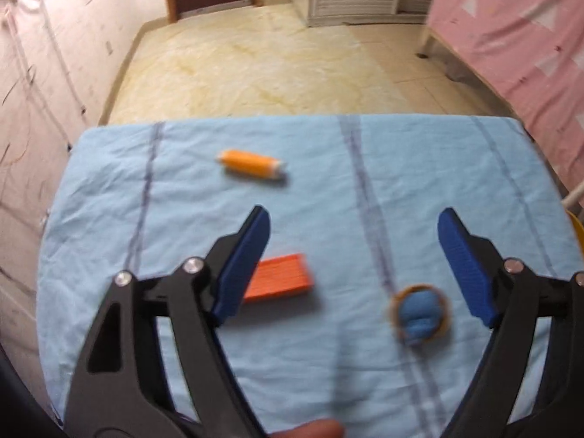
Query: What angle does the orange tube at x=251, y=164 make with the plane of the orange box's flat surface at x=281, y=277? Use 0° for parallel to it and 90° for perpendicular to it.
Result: 2 degrees
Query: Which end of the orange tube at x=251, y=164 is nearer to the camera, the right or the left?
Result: right
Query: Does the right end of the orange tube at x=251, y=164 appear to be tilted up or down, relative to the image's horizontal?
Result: down
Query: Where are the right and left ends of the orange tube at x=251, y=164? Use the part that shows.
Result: x=284, y=171 and x=218, y=156
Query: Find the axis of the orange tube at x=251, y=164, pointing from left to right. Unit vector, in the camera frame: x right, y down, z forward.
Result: x=0.97, y=0.21, z=-0.13
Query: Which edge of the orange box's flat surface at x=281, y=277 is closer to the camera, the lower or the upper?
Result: lower
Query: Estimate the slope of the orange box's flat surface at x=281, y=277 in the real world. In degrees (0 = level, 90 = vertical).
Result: 5 degrees
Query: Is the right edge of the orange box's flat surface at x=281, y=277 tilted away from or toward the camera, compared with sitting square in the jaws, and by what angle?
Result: 11 degrees away
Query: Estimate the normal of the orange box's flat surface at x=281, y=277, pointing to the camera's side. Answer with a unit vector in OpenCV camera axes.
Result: x=0.02, y=-0.45, z=-0.89
